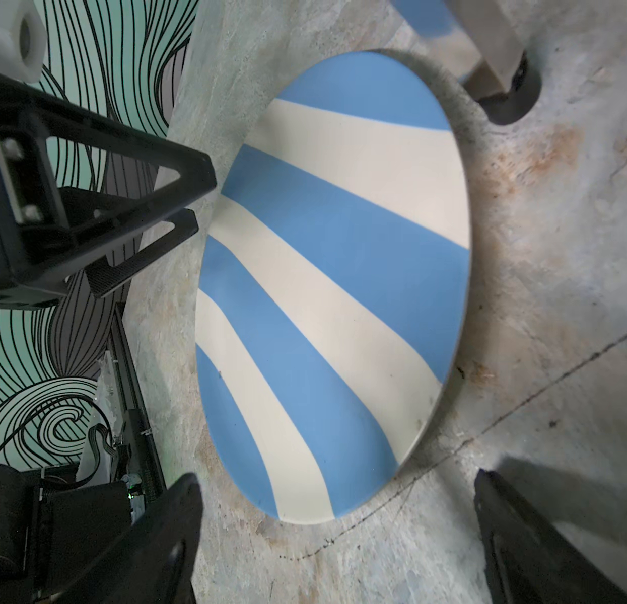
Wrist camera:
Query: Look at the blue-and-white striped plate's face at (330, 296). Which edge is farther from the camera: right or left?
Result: The left edge
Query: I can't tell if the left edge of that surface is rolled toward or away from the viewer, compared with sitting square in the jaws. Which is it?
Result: Away from the viewer
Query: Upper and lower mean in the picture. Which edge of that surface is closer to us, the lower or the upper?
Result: The lower edge
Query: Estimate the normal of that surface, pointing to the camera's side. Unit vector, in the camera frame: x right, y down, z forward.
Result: [-0.76, -0.11, -0.64]
